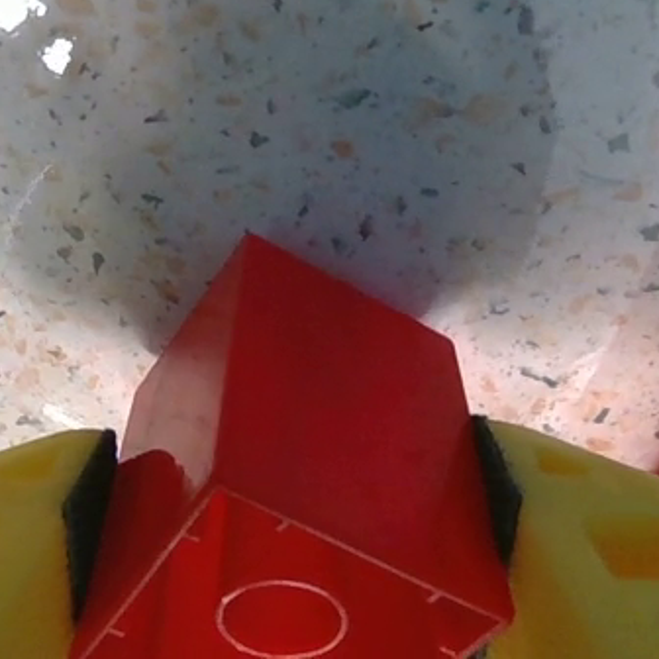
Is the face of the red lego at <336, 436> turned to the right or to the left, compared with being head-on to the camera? to the right
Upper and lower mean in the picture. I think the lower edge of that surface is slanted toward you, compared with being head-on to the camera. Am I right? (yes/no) yes
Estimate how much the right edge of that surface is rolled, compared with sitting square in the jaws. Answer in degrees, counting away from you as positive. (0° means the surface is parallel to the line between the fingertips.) 29
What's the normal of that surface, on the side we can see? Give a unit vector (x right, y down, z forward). (0.51, -0.64, -0.57)
